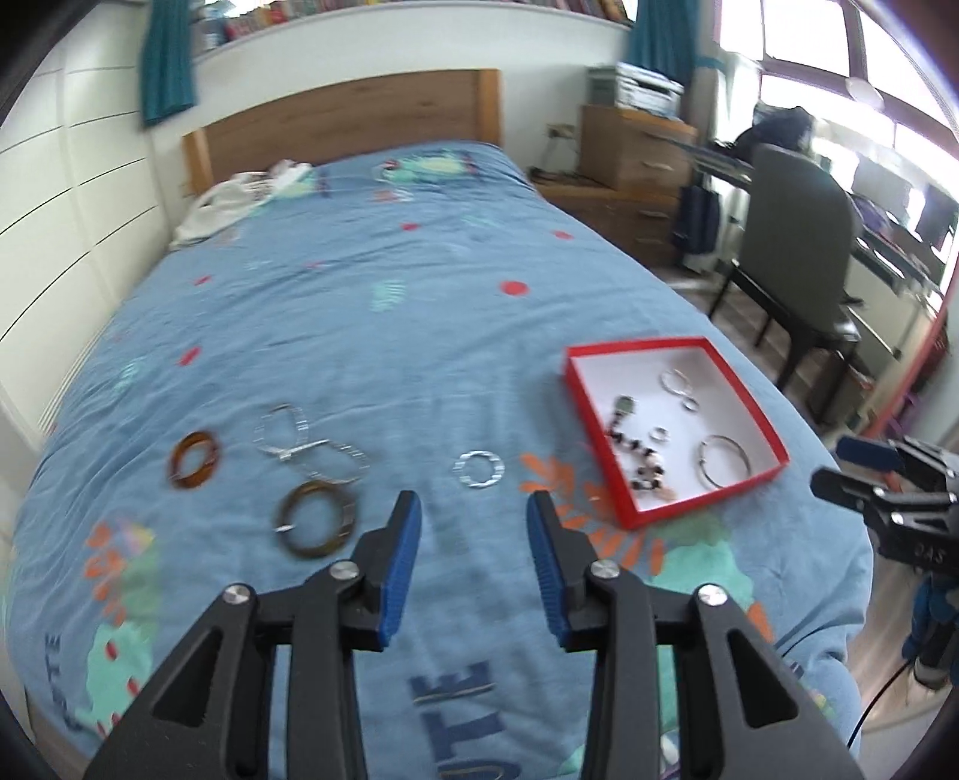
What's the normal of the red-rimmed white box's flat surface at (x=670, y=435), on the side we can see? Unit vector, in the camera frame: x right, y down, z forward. x=-0.03, y=-0.70, z=-0.72
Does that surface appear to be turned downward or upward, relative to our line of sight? upward
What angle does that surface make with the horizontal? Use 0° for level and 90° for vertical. 1°
